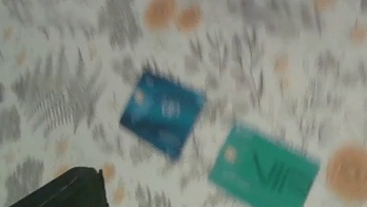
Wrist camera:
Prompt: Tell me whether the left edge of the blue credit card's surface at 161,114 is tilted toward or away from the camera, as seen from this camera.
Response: away

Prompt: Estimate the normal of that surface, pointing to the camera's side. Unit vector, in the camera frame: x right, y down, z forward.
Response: [-0.60, -0.25, -0.76]

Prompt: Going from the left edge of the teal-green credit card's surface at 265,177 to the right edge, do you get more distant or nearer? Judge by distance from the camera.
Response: nearer

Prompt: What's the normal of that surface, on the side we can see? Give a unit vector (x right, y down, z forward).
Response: [-0.60, -0.25, -0.76]

